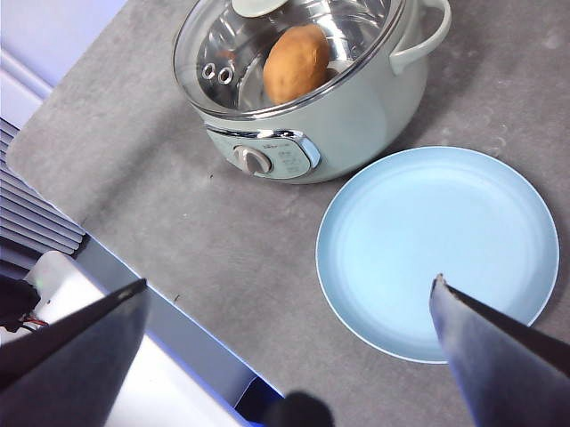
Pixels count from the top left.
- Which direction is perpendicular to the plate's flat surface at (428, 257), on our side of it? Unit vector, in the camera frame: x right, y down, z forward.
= [-0.39, -0.41, -0.82]
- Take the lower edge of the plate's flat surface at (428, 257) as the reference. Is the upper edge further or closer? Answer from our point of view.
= Further
